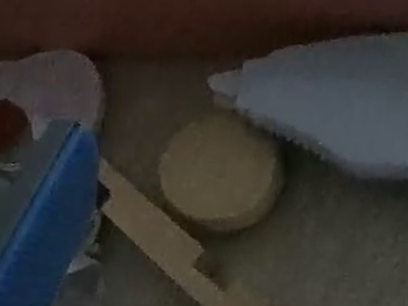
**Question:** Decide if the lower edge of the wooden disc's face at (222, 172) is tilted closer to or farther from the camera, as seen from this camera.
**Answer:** Closer to the camera.

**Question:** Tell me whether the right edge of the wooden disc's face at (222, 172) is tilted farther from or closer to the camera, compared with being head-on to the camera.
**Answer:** Closer to the camera.

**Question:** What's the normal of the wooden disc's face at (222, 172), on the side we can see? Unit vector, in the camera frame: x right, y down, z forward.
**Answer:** x=-0.36, y=-0.35, z=-0.86

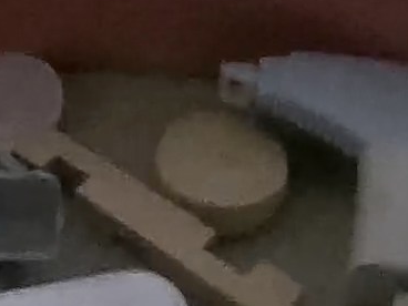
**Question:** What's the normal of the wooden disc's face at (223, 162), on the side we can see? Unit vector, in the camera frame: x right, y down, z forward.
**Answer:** x=0.07, y=-0.69, z=-0.72

